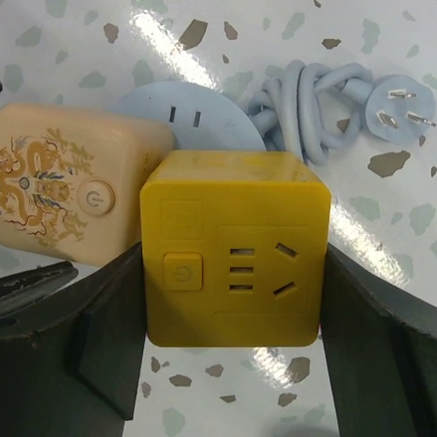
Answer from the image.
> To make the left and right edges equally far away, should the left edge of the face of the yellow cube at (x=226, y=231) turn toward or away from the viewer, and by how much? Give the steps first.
Normal (right, down, forward): [0.00, 0.27, -0.96]
Result: Turn it away from the viewer by 1°.
